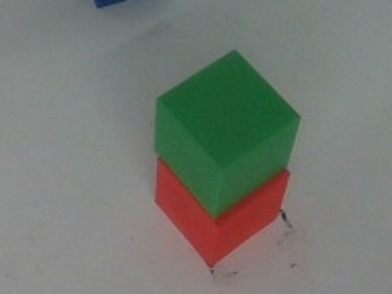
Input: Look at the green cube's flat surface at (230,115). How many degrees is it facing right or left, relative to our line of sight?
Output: Right by 4°
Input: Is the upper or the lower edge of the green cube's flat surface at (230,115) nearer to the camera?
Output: Lower
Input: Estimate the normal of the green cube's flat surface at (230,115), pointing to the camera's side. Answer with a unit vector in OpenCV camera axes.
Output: x=0.03, y=-0.45, z=-0.89
